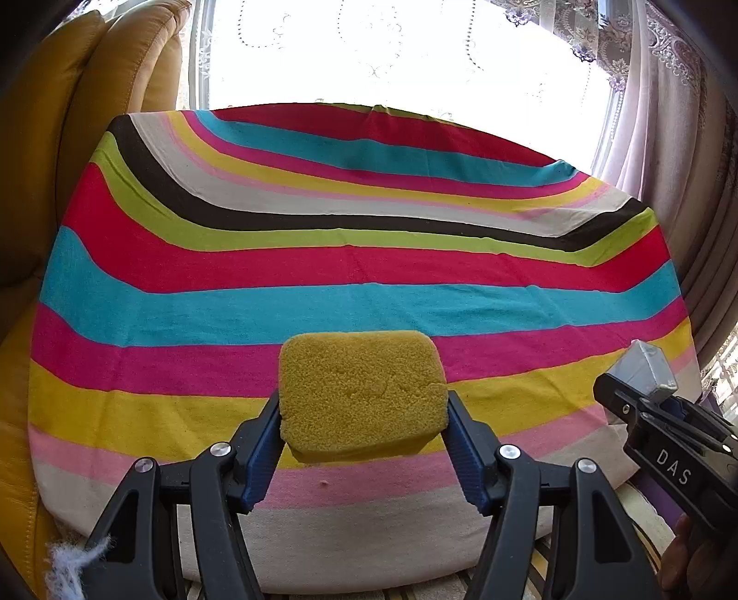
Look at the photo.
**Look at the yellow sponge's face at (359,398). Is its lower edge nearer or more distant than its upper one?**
Nearer.

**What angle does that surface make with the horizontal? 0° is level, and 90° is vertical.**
11°.

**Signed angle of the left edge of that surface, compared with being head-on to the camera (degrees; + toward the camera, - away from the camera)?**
5

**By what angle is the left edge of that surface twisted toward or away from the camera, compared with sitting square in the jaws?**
5° toward.

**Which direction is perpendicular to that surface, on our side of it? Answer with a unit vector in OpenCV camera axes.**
x=0.11, y=-0.61, z=-0.78

